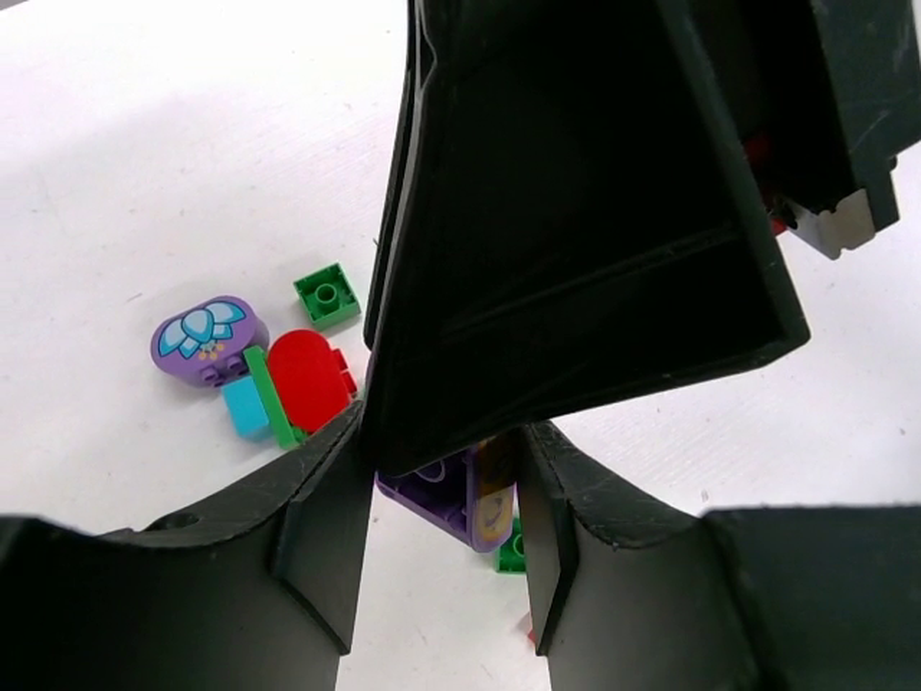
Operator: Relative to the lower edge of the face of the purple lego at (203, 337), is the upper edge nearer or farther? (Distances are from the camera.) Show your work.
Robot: Normal (right, down, forward): (0.06, -0.29, -0.96)
Result: Farther
